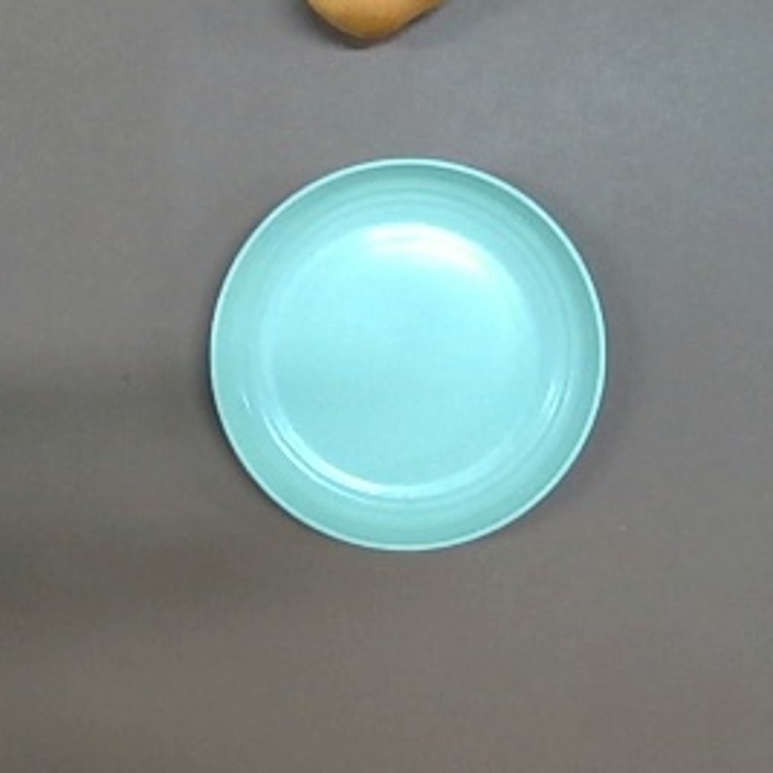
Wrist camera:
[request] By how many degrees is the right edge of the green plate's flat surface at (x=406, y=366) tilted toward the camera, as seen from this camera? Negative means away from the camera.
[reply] -2
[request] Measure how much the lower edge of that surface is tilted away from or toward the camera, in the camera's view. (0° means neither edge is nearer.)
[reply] Away by 7°
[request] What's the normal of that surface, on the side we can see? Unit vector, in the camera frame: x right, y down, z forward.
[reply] (0.01, 0.14, -0.99)
